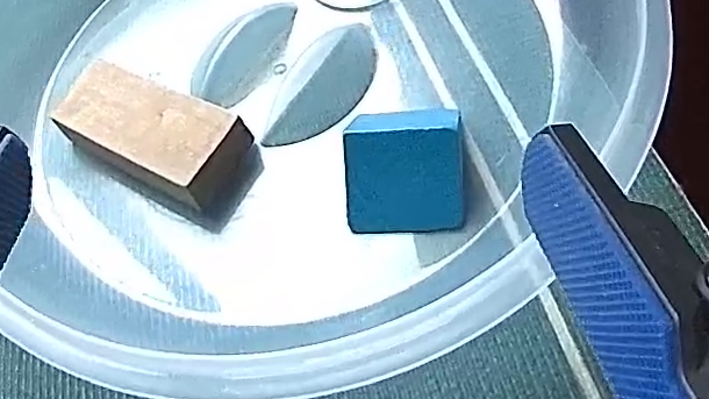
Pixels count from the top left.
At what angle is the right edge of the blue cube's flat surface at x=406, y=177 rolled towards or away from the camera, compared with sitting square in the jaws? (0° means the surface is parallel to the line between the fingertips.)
15 degrees towards the camera

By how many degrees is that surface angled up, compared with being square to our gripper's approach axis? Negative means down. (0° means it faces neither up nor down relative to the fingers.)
18

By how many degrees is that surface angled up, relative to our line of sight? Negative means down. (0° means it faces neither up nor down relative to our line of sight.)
-16

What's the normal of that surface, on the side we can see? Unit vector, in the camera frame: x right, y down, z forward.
[-0.15, 0.31, -0.94]

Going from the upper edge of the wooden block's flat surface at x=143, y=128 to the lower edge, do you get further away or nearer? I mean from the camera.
nearer

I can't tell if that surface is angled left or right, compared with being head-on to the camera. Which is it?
left

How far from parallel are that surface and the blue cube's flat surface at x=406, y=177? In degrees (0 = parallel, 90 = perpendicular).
47 degrees

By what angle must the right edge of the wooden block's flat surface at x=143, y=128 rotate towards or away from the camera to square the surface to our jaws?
turn it 15 degrees away from the camera

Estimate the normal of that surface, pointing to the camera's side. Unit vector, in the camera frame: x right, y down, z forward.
[-0.18, -0.48, -0.86]

